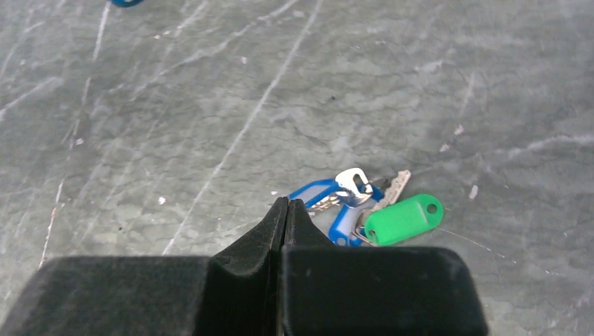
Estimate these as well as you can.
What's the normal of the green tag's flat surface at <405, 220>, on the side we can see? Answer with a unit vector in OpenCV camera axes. [-0.24, -0.09, -0.97]
